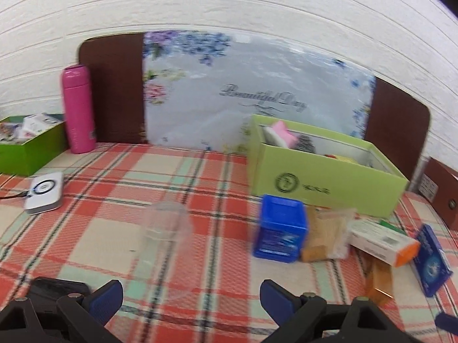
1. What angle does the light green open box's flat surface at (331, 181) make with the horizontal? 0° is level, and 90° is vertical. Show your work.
Normal (right, down, forward): x=-0.02, y=0.50, z=-0.87
Up: x=0.14, y=-0.88, z=-0.46
Result: 88 deg
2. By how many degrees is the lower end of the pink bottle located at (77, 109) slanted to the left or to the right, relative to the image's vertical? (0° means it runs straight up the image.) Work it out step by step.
Ends: lower (83, 153); upper (74, 65)
Result: to the right by 6 deg
